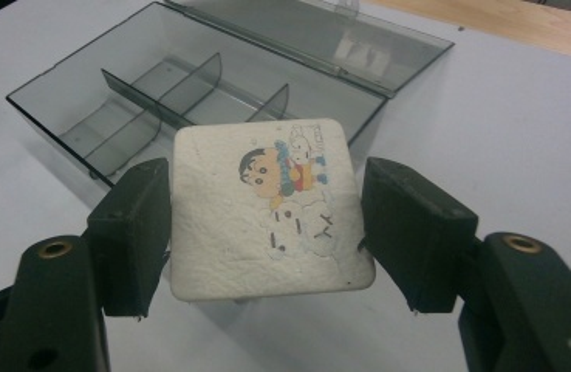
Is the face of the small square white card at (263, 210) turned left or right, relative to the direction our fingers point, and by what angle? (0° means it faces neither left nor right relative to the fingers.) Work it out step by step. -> Normal (right, down, forward): (0.09, -0.35, -0.93)
Fingers: (-0.13, -0.31, 0.94)
Result: 2 degrees left
